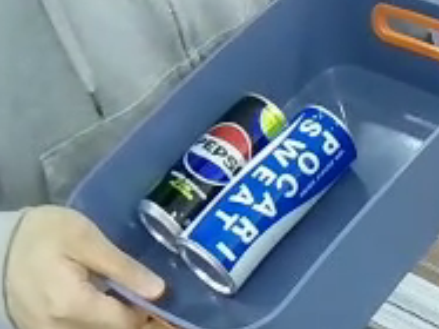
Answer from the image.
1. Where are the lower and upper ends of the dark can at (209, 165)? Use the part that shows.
(148, 230) and (272, 101)
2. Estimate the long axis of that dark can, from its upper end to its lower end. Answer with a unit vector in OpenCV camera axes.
[-0.66, 0.68, -0.32]
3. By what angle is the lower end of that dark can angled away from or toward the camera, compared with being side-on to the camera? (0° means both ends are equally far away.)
18 degrees toward
